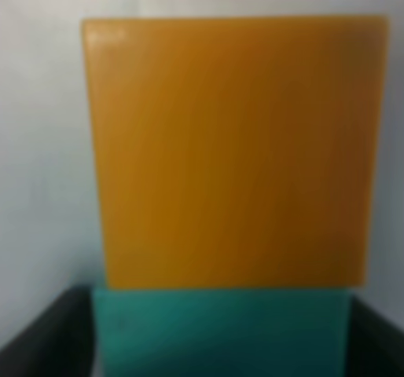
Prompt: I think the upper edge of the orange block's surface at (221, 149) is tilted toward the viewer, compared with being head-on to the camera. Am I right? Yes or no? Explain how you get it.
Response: Normal (right, down, forward): x=0.02, y=0.36, z=-0.93
Result: Yes

